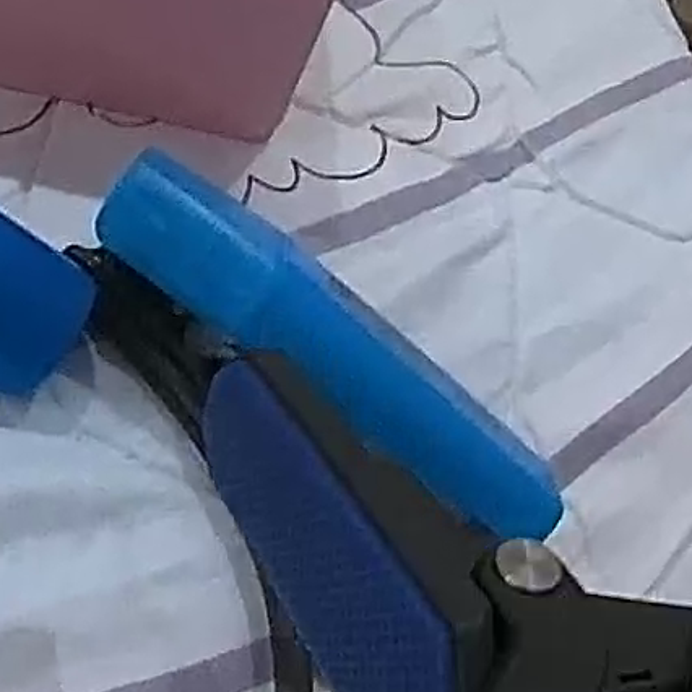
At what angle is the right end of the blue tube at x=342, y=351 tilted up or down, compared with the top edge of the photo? down by 38 degrees
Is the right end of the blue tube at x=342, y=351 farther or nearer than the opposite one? farther
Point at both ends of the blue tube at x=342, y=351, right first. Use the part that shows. x=558, y=523 and x=117, y=181
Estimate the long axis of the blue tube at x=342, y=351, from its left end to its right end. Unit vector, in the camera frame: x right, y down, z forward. [0.77, 0.58, 0.27]
